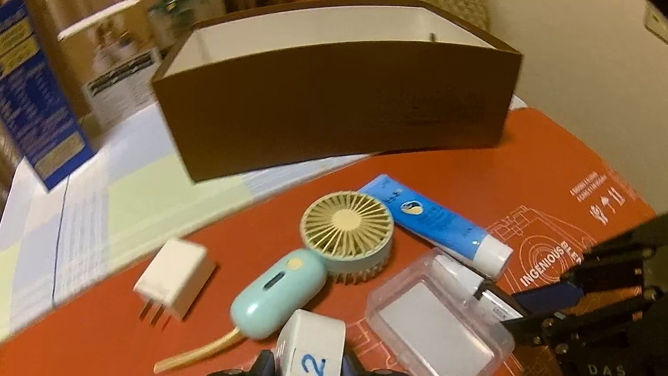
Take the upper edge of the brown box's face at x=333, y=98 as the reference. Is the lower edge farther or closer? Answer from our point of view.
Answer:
Farther
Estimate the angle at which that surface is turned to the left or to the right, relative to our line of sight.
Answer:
Right by 13 degrees
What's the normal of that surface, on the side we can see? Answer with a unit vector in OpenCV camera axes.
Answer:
x=0.19, y=0.67, z=-0.71
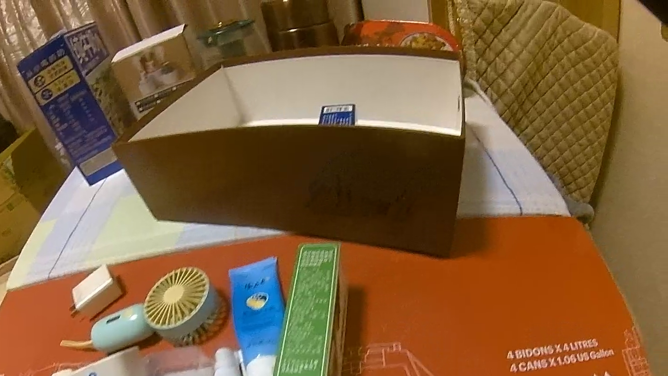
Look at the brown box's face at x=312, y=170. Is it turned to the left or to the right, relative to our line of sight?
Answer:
Left
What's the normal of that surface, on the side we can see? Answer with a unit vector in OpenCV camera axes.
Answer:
x=-0.29, y=0.62, z=-0.73
